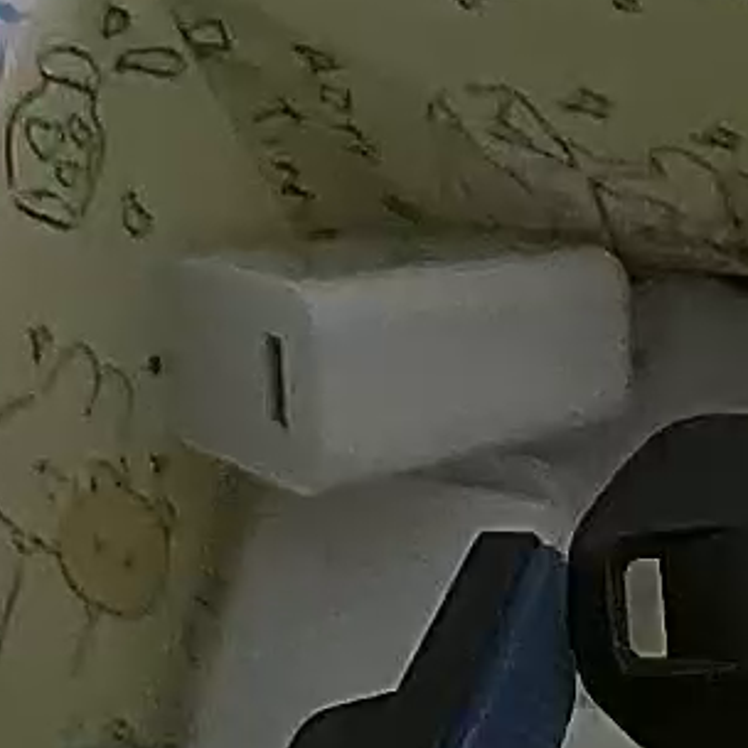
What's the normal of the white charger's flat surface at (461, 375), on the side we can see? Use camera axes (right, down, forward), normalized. x=0.56, y=0.09, z=-0.82
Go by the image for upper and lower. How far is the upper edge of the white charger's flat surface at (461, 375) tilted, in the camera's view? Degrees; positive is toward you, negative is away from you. 6
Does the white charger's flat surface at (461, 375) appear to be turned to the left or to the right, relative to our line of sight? to the right
